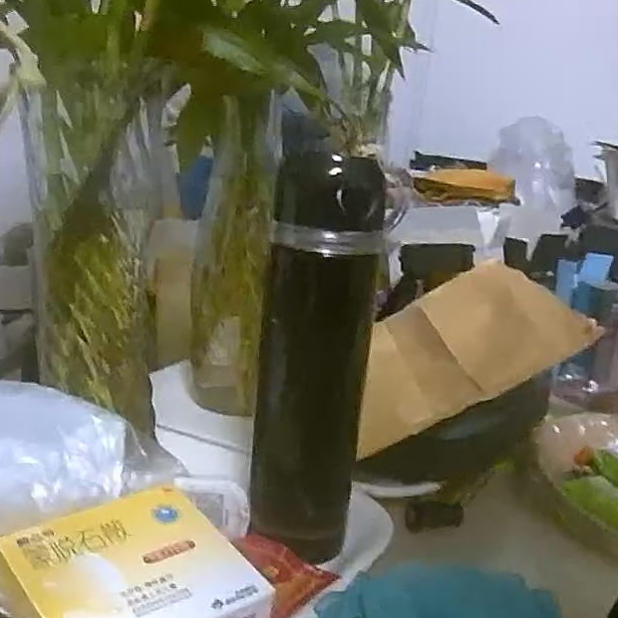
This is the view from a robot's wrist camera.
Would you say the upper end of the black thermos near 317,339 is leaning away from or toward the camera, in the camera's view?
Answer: toward the camera
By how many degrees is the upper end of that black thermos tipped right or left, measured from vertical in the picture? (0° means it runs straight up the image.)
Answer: 7° right
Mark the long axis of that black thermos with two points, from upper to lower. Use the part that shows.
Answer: 341,119 and 288,561
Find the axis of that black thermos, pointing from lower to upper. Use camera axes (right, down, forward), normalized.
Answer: [0.11, -0.97, -0.20]
